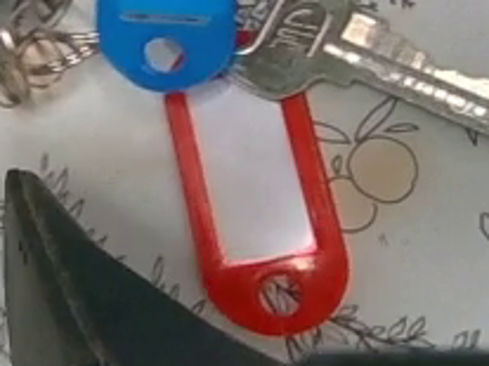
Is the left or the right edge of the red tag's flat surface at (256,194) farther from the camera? the left edge
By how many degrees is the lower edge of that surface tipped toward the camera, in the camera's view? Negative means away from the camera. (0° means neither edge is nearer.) 0
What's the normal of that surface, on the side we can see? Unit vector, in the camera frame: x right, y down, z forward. [-0.25, -0.01, -0.97]
